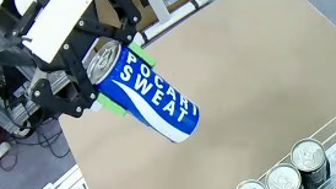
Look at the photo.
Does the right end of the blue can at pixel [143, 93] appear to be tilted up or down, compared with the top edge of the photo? down
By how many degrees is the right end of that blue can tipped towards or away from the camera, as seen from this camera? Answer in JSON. {"direction": "away", "degrees": 33}
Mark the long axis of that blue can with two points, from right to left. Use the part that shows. [193, 130] and [94, 55]
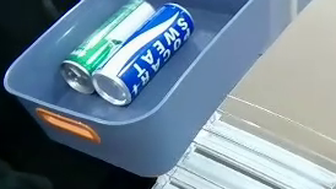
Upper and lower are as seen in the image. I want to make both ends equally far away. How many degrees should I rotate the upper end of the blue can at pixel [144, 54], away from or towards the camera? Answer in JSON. {"turn": "towards", "degrees": 34}
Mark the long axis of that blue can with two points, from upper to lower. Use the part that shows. [188, 12] and [102, 97]
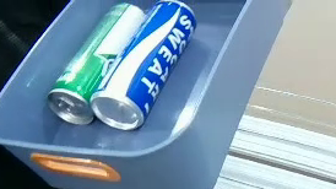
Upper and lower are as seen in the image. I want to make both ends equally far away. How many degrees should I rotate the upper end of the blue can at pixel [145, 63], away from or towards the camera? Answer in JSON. {"turn": "towards", "degrees": 35}
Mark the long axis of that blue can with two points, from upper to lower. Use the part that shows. [185, 4] and [108, 125]
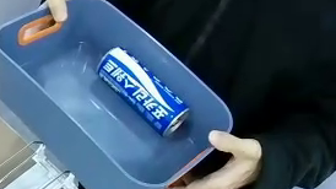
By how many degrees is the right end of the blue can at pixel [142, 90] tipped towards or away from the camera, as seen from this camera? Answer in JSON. {"direction": "towards", "degrees": 14}
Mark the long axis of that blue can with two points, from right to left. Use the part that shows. [178, 126] and [105, 55]
